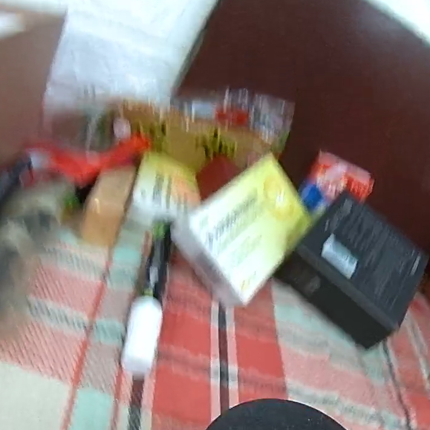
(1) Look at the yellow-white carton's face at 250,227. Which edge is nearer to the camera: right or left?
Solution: The left edge.
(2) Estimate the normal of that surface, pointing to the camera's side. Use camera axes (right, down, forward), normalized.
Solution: (0.64, -0.35, -0.68)
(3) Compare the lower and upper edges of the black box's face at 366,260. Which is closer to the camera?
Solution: The lower edge.
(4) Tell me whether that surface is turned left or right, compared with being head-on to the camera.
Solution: Right.
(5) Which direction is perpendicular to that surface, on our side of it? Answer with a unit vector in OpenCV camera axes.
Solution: (0.31, -0.60, -0.74)
